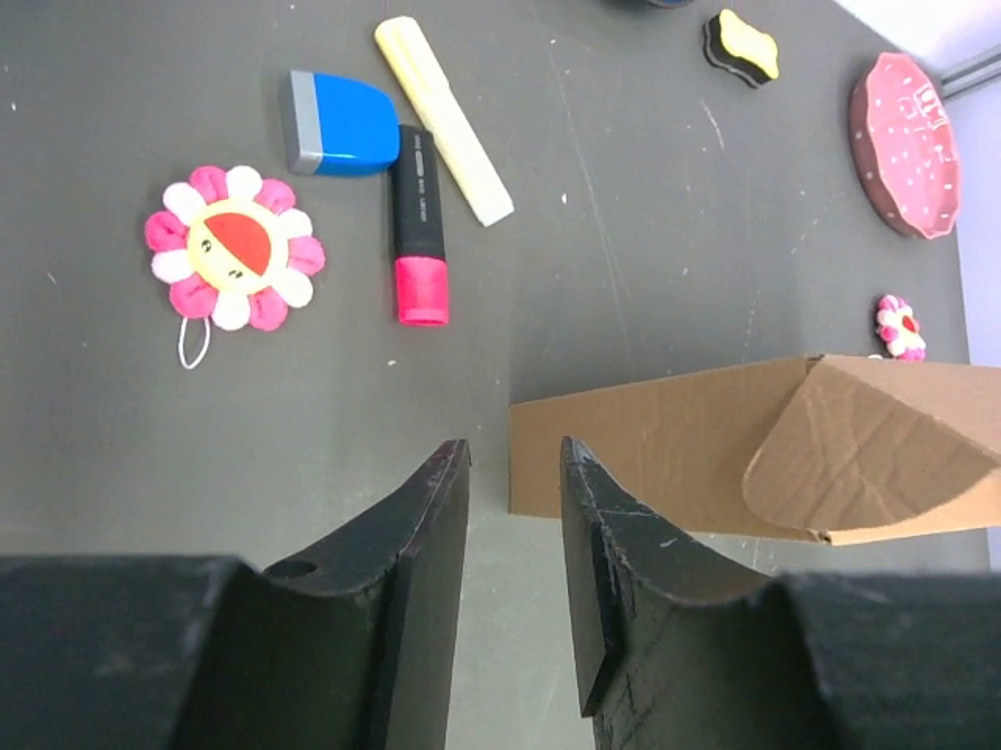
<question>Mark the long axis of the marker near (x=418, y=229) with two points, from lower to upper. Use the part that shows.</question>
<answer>(x=424, y=326) and (x=412, y=125)</answer>
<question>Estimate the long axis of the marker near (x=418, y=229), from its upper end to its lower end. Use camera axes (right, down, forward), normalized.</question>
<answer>[0.08, 0.99, -0.13]</answer>
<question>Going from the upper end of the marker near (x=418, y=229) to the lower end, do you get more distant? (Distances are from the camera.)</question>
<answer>no</answer>
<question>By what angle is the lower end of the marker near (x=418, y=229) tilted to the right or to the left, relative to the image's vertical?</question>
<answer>3° right</answer>
